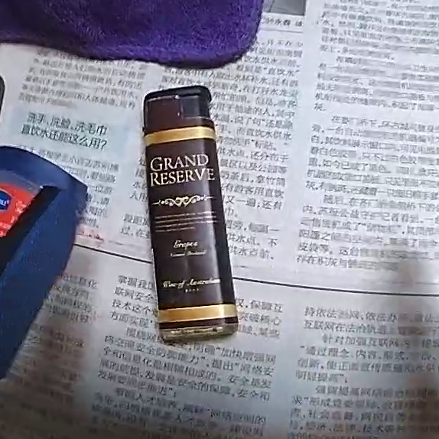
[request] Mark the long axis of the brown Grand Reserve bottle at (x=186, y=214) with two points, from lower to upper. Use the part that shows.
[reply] (x=202, y=341) and (x=175, y=87)
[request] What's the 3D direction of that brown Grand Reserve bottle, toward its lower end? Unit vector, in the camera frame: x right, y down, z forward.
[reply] x=0.12, y=0.97, z=-0.22
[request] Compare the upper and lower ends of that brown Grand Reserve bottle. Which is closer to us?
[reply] lower
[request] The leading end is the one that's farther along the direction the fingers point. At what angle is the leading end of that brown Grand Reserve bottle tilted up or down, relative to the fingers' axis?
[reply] 44° up
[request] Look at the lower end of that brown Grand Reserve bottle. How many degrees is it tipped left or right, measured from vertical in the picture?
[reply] 6° right
